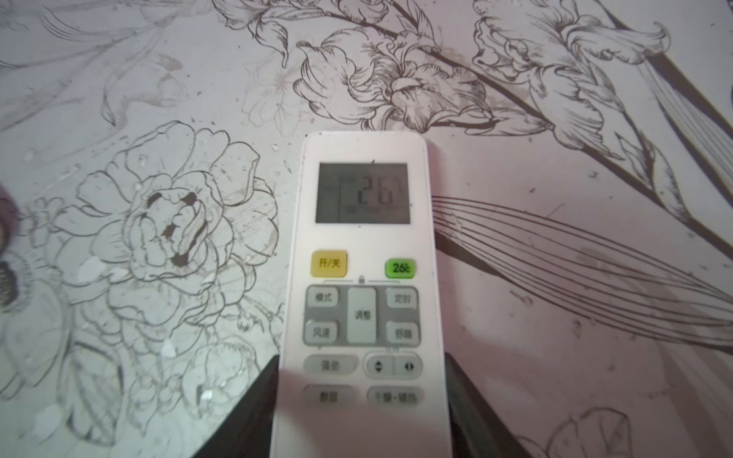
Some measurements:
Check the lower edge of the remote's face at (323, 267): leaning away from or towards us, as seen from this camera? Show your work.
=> Normal (right, down, forward): (0.01, -0.32, -0.95)
Result: towards
